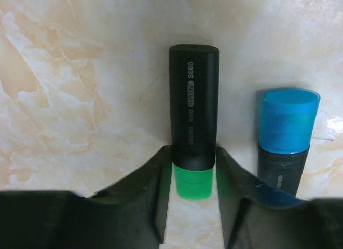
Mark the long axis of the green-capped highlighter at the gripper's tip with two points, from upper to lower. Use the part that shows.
[190, 44] and [195, 199]
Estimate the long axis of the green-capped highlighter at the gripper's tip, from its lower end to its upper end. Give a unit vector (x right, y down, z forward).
x=-0.08, y=-0.85, z=-0.51
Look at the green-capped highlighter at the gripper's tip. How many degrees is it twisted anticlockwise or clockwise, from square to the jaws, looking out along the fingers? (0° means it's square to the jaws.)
2° anticlockwise
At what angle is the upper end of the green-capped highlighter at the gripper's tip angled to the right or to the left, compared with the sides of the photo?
2° left
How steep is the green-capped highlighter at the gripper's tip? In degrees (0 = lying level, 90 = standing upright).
6°
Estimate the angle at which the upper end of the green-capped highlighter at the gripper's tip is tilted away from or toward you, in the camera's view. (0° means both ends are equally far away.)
35° toward
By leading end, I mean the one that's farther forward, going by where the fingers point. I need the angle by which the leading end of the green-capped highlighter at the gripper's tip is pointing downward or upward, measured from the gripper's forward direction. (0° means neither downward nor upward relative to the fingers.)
72° up
